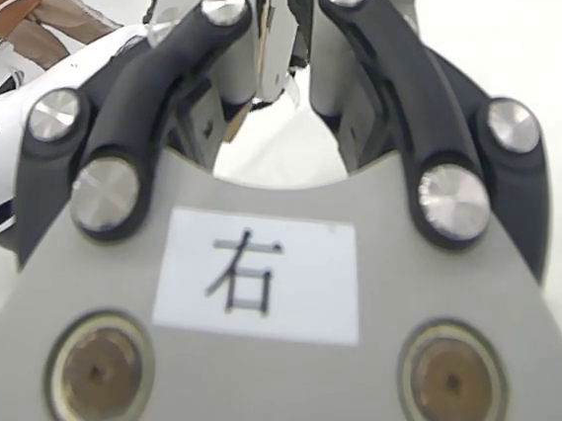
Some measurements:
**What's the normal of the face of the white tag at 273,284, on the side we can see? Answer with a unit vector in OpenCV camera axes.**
(0.03, -0.25, -0.97)

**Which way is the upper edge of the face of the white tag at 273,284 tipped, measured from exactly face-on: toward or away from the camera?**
away

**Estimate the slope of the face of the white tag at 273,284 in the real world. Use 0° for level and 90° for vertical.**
48 degrees

